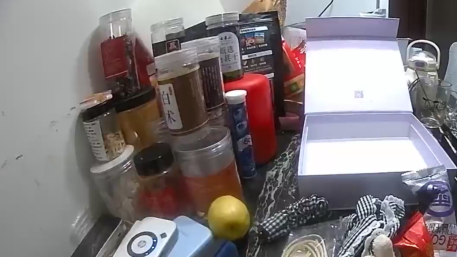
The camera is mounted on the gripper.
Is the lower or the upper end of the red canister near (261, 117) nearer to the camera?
upper
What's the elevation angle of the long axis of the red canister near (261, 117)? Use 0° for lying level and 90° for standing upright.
87 deg
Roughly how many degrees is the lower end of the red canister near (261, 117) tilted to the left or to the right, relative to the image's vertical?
8 deg right
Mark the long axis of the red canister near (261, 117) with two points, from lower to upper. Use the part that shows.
(268, 162) and (255, 71)
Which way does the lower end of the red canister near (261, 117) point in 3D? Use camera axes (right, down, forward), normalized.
(0.20, 0.93, 0.31)
